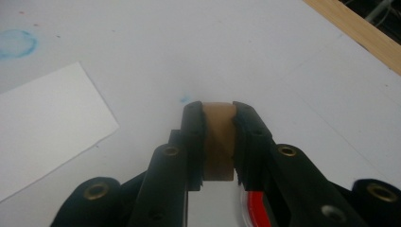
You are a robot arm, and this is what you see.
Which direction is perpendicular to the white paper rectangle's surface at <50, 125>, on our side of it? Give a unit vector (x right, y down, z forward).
[0.11, -0.43, -0.89]
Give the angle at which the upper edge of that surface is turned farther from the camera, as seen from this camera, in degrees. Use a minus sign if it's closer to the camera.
26
